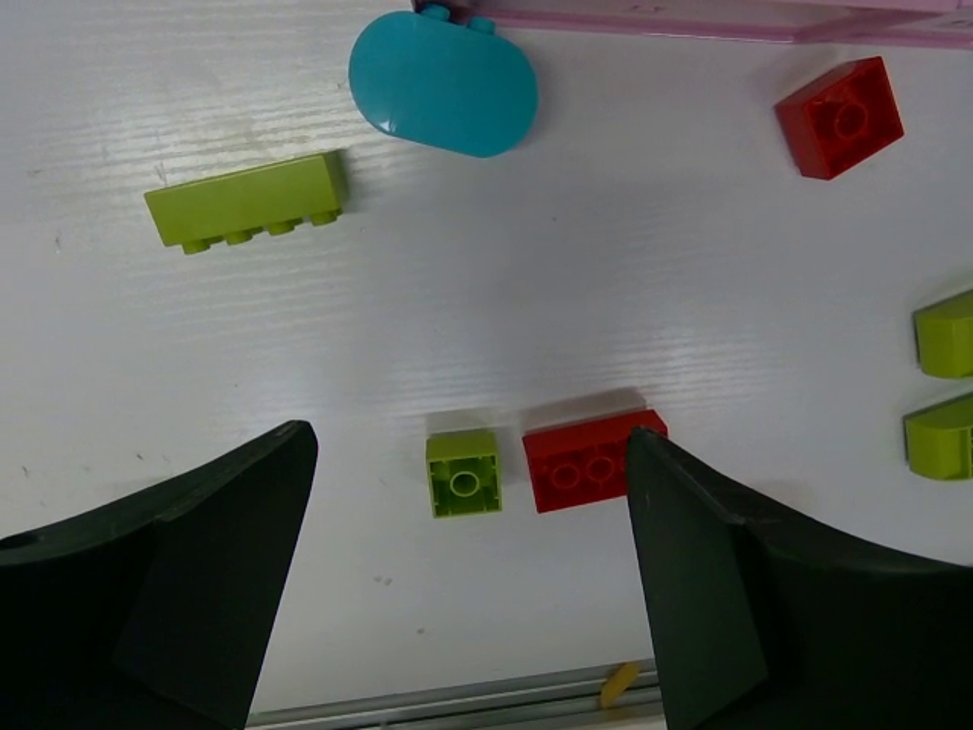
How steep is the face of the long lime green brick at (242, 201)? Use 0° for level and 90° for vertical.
1°.
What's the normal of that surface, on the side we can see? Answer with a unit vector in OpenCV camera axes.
x=0.09, y=0.36, z=-0.93
